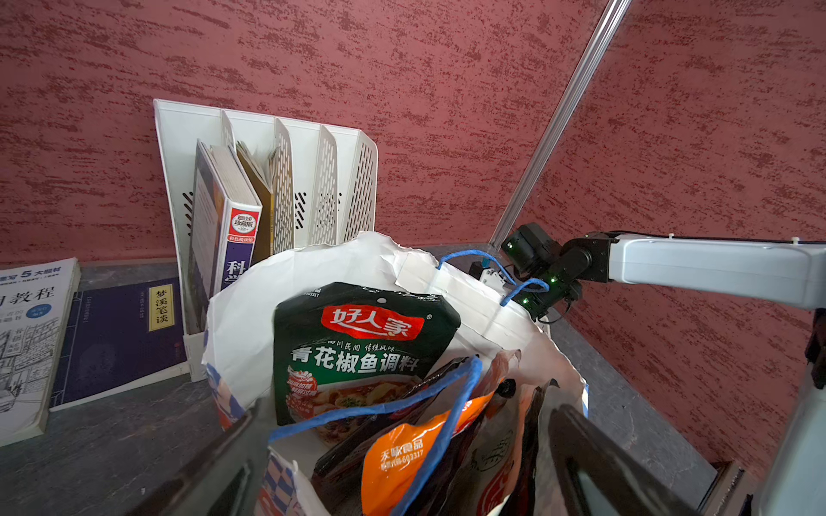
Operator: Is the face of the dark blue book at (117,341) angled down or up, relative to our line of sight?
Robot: Up
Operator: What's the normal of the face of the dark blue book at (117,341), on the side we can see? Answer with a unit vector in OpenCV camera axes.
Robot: (0.26, -0.78, -0.57)
